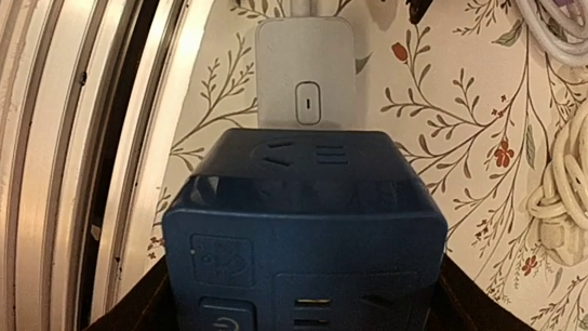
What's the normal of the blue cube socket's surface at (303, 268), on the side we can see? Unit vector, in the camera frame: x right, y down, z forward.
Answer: x=-0.03, y=0.31, z=-0.95
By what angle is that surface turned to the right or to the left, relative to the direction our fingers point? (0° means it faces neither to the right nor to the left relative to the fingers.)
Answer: left by 1°
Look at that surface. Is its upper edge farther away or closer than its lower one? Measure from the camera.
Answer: closer
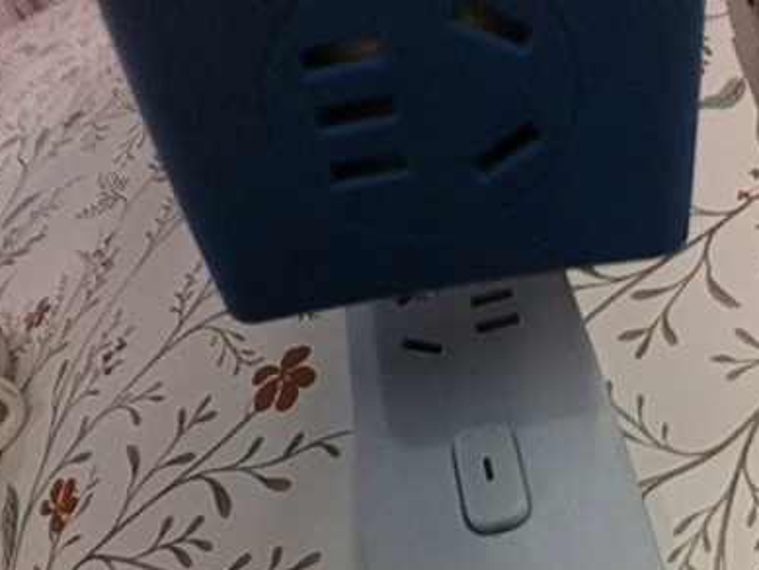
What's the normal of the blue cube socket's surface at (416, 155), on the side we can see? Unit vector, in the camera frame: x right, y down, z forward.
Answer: x=-0.02, y=0.61, z=-0.80
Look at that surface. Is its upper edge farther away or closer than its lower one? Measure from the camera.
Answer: closer
